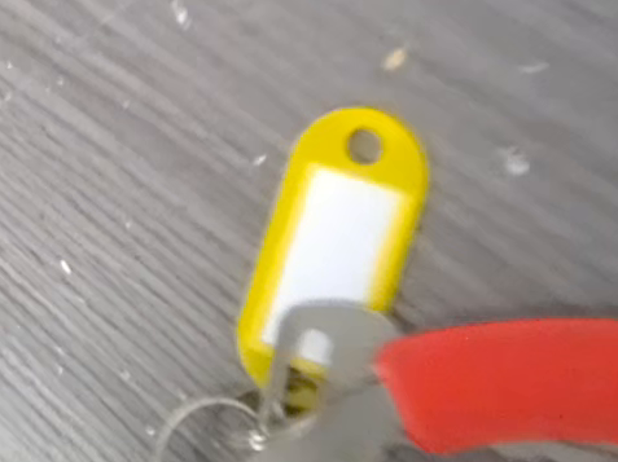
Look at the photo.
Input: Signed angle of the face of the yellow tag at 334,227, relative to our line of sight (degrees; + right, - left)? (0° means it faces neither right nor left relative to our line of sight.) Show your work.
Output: Normal (right, down, forward): x=0.02, y=-0.13, z=-0.99
Result: 3
